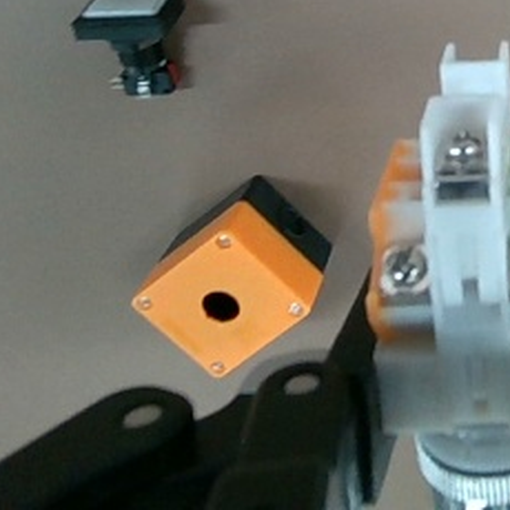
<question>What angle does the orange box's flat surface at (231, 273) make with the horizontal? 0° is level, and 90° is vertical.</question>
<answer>1 degree</answer>
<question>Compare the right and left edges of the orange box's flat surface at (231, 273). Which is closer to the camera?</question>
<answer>Right</answer>
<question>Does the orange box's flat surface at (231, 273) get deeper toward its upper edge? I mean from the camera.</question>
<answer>Nope</answer>
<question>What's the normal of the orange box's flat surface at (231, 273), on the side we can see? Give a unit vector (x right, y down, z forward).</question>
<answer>x=-0.26, y=0.58, z=-0.77</answer>
